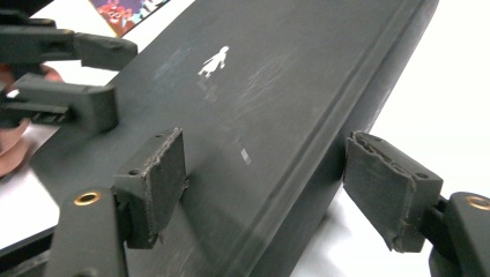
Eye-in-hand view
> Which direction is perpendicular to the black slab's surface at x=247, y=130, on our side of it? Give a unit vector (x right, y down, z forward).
(-0.28, -0.50, -0.82)
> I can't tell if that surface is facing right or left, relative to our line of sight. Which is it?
left
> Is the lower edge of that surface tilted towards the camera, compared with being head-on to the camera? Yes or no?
yes
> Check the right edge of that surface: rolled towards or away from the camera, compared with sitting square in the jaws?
towards
